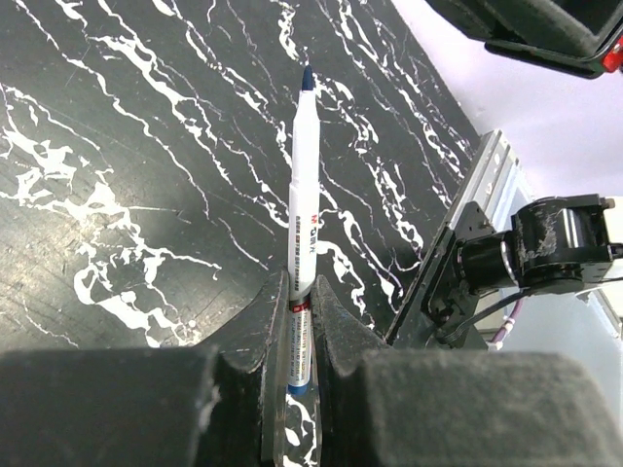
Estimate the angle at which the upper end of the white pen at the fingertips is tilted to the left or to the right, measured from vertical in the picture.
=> 2 degrees to the right
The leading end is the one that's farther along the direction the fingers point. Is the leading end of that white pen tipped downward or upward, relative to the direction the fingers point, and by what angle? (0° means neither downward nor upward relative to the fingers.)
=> 66 degrees upward
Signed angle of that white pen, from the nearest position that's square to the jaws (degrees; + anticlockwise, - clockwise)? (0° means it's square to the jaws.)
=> -2
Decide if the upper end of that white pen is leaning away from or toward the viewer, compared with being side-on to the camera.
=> toward the viewer
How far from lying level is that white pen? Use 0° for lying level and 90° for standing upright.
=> 36 degrees
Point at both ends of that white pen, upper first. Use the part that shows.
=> column 309, row 65 and column 297, row 394
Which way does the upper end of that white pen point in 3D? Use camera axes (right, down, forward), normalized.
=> [0.04, -0.90, -0.43]
